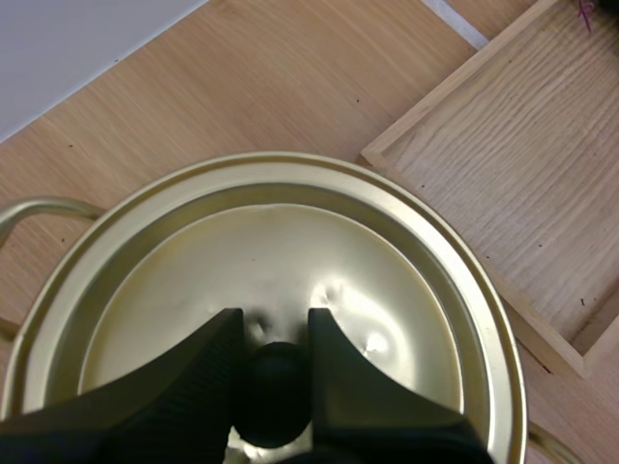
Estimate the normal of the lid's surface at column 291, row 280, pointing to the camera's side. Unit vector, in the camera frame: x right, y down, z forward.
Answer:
x=0.03, y=-0.16, z=-0.99
